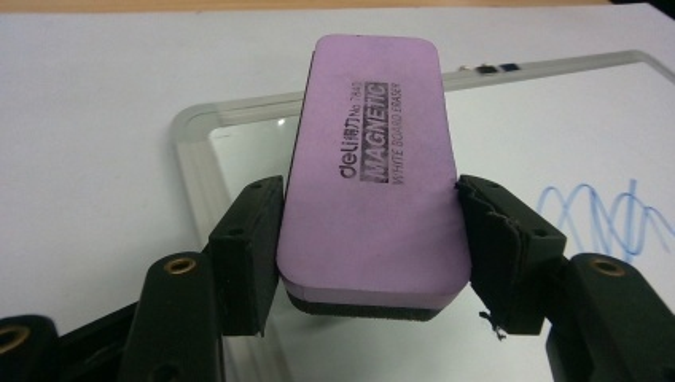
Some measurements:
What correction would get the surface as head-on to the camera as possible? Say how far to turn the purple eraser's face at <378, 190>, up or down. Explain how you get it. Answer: Normal (right, down, forward): x=0.03, y=-0.48, z=-0.88
Result: turn it 29° down
